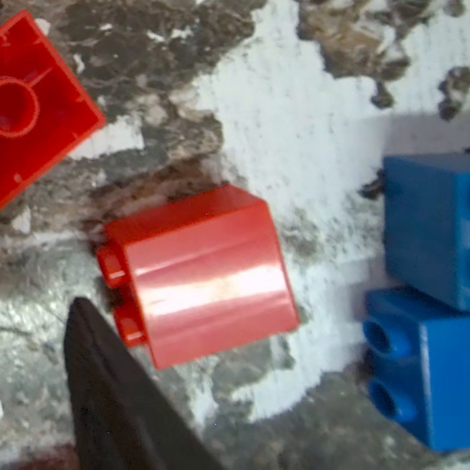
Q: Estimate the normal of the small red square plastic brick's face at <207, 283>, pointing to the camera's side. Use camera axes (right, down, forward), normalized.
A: (0.49, 0.30, -0.82)
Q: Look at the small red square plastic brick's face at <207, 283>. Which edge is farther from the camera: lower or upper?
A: Lower
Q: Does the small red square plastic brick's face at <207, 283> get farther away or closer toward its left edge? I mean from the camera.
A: Closer
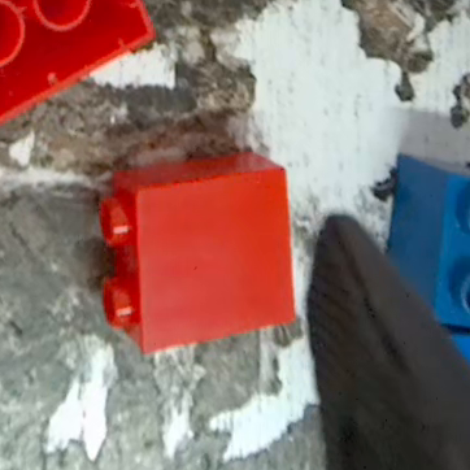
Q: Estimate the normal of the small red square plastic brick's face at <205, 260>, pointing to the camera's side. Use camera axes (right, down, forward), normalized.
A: (0.47, 0.25, -0.85)
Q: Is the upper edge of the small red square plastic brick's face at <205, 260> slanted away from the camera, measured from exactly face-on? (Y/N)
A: N
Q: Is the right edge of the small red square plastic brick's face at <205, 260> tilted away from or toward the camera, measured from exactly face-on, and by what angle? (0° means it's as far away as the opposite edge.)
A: Away by 27°
